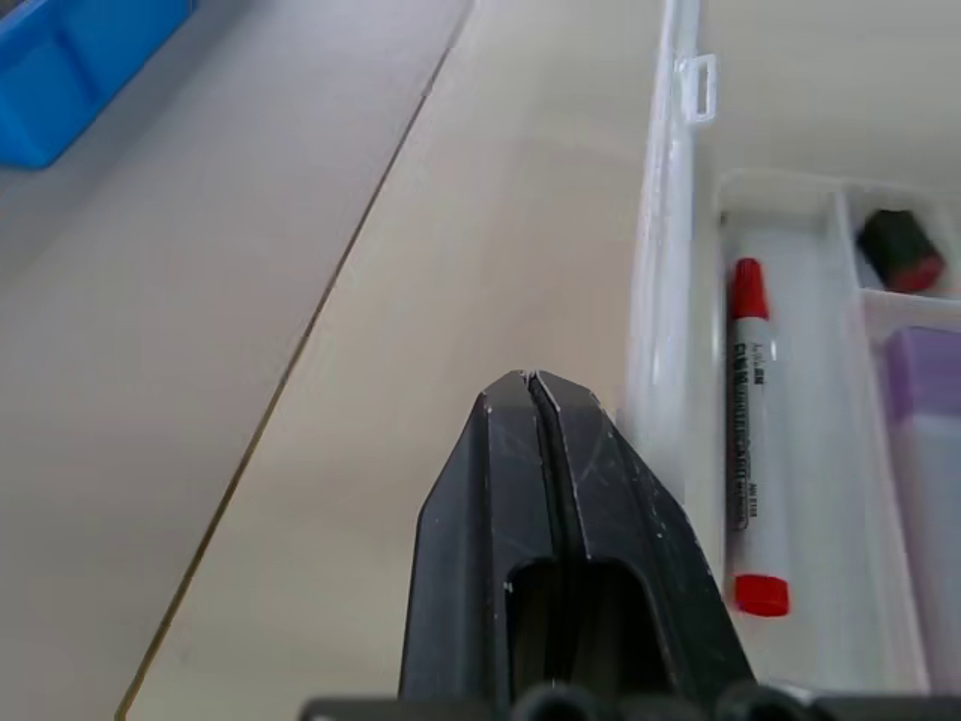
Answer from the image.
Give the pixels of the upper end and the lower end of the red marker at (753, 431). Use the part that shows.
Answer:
(746, 258) and (759, 614)
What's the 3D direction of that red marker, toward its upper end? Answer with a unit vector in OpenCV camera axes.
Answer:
[0.18, -0.86, 0.48]
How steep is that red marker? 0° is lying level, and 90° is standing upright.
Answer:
5°
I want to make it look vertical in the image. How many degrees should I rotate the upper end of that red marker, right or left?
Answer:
turn it 2° right
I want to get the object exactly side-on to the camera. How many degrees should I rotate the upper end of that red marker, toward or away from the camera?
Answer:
turn it 26° toward the camera
